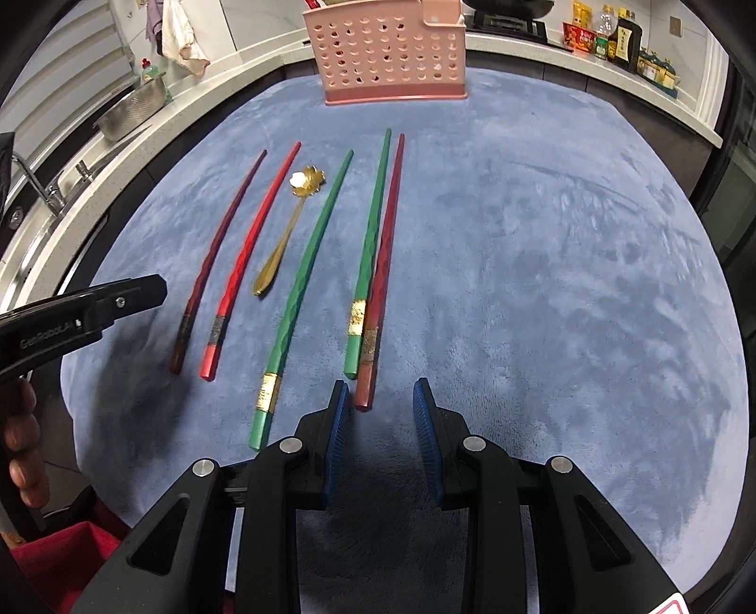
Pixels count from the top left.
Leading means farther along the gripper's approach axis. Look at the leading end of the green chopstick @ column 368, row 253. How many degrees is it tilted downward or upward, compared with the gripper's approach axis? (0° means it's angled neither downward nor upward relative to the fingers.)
46 degrees upward

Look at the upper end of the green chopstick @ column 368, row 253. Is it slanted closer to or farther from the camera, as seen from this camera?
Farther from the camera

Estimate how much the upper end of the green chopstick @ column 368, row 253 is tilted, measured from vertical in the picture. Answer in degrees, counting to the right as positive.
9

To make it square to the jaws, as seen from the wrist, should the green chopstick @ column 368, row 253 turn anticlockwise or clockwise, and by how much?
Turn it 7 degrees anticlockwise

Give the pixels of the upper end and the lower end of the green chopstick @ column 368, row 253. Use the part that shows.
column 389, row 129 and column 349, row 379

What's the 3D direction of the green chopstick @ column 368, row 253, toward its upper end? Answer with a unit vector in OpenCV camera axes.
x=0.10, y=-0.86, z=0.51

